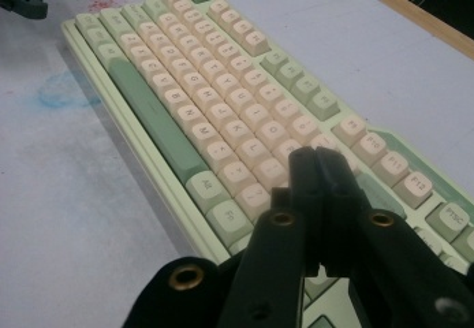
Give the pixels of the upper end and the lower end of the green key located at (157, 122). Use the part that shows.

(114, 60) and (195, 177)

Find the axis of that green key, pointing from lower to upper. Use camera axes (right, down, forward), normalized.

[-0.54, -0.69, 0.49]

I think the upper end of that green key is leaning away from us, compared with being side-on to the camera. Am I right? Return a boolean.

True

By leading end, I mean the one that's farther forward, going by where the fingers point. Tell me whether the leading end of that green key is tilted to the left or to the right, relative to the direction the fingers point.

To the left

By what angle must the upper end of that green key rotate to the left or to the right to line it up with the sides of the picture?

Turn it to the right by 35 degrees

